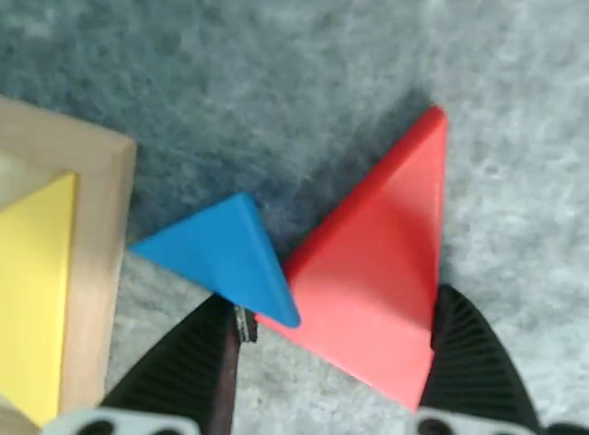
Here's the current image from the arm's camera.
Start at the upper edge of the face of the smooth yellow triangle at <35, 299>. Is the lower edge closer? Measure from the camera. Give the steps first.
Normal (right, down, forward): (-0.02, 0.45, -0.89)
Result: No.
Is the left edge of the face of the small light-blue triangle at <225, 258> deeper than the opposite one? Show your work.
Normal (right, down, forward): (-0.20, 0.35, -0.92)
Result: Yes.
